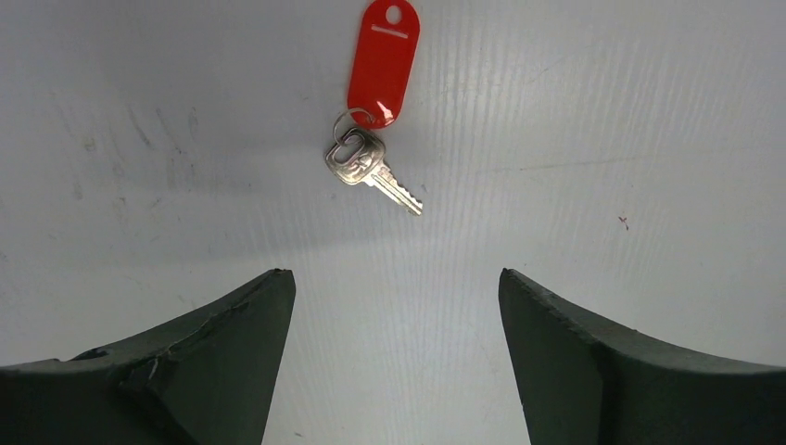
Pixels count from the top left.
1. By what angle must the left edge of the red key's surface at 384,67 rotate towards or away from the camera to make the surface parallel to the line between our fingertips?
Turn it 7° away from the camera
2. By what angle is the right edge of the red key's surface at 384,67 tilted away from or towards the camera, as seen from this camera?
4° away from the camera
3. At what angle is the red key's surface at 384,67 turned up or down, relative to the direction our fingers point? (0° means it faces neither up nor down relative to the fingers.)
22° up
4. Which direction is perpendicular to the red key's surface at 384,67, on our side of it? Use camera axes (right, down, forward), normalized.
(0.10, 0.47, -0.88)
